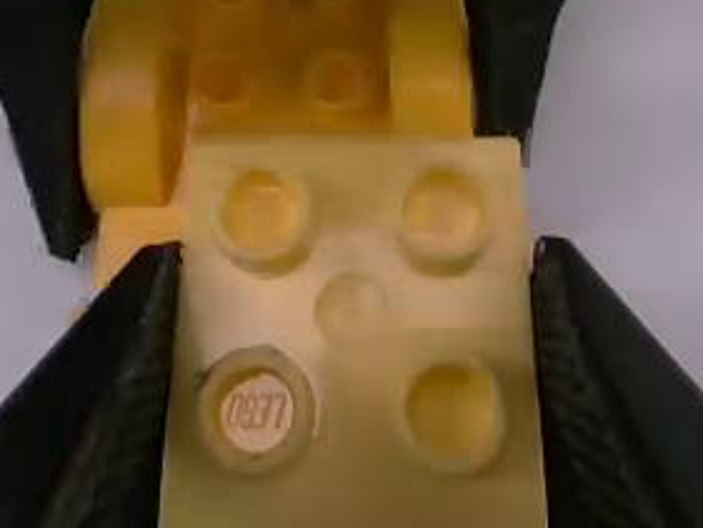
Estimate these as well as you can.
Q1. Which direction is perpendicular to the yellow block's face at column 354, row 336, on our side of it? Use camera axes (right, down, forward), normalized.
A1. (-0.05, -0.19, -0.98)

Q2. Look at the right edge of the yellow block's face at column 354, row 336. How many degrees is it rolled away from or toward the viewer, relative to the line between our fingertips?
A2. 2° toward.

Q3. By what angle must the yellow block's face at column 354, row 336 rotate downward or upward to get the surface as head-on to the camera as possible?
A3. Turn it 7° down.

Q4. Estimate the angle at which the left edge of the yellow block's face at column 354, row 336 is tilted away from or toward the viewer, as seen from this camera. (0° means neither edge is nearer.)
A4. 3° away.

